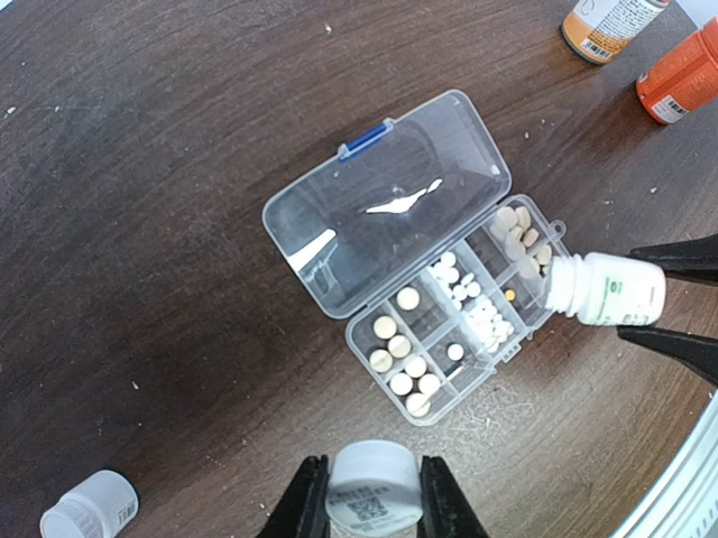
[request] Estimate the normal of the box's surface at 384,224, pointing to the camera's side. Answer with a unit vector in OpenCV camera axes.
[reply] [0.09, -0.20, -0.98]
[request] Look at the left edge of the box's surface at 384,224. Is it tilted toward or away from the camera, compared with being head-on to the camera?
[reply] toward
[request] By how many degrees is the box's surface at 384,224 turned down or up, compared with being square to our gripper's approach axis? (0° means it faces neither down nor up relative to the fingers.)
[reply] up by 34°
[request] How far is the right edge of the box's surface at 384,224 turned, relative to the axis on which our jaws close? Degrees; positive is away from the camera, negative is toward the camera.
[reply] 7
